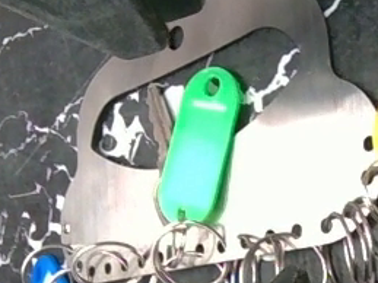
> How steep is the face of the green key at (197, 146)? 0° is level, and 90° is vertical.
12 deg.
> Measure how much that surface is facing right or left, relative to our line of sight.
43 deg left.
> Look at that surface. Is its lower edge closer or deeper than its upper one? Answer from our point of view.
Closer.
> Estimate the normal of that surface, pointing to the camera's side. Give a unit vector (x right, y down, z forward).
x=-0.68, y=-0.21, z=-0.71
